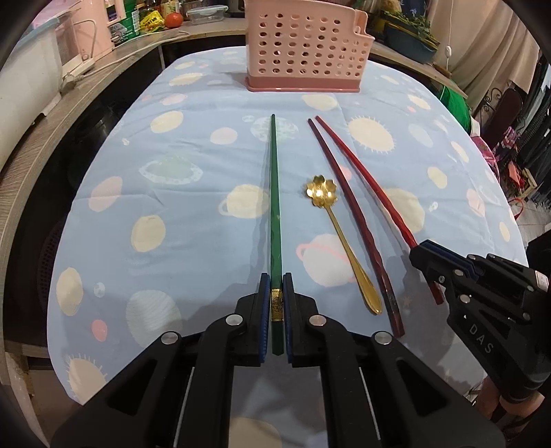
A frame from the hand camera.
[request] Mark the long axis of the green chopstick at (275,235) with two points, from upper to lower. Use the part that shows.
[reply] (272,114) and (278,355)
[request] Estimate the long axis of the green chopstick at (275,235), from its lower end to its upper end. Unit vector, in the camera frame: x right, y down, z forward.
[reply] x=-0.02, y=-0.81, z=0.58
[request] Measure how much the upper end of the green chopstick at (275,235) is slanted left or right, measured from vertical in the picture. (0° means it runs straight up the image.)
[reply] 1 degree left.
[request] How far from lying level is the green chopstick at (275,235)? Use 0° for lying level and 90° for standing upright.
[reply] 9 degrees.
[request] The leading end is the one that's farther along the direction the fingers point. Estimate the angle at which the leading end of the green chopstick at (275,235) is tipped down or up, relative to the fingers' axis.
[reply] 39 degrees up.
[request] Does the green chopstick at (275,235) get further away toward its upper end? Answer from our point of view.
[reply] Yes.
